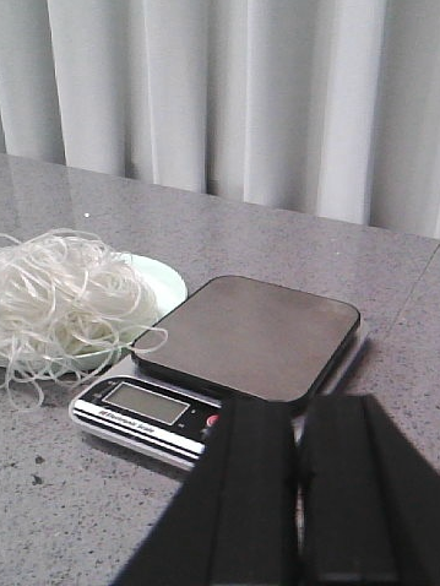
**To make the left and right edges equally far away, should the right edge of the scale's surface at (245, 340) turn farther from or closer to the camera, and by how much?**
turn it farther from the camera by 1 degree

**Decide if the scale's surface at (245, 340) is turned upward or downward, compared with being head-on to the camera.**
upward

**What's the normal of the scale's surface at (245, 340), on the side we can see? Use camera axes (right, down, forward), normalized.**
x=-0.03, y=-0.87, z=-0.49

